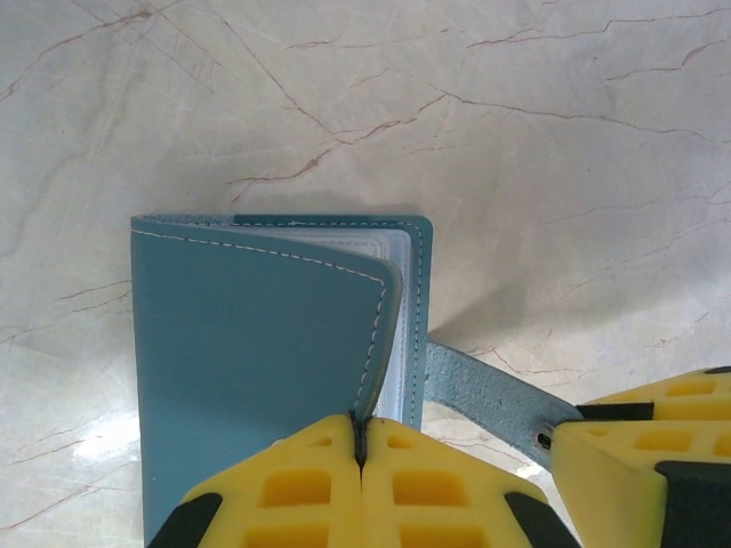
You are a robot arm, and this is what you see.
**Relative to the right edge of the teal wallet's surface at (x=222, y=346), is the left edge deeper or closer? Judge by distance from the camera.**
deeper

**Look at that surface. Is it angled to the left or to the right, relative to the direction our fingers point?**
left

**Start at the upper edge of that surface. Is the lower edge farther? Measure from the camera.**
yes

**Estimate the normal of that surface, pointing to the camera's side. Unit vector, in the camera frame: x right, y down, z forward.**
(-0.23, 0.18, -0.96)

